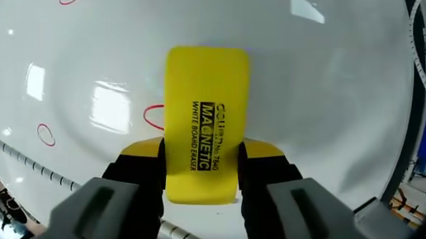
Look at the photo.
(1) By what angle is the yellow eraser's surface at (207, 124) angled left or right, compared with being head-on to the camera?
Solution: Right by 5 degrees
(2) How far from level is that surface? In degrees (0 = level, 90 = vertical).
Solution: 4 degrees
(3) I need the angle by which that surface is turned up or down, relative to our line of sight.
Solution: Down by 16 degrees
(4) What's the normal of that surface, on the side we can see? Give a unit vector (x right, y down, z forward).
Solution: (0.11, 0.24, -0.97)
